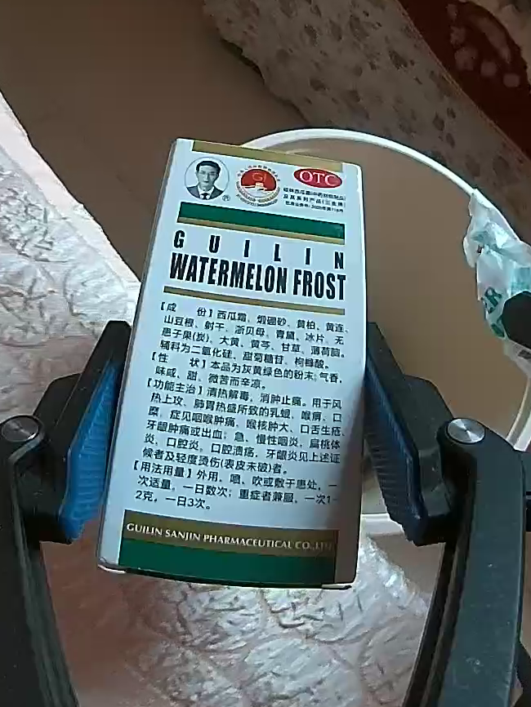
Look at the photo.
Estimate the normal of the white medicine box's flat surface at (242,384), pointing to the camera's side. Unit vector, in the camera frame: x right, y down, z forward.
[0.15, -0.29, -0.95]
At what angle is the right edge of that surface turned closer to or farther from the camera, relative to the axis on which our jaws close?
Farther from the camera by 6 degrees.
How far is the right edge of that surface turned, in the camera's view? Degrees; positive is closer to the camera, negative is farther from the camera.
-7
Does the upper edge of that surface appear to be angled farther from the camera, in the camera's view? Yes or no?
Yes.
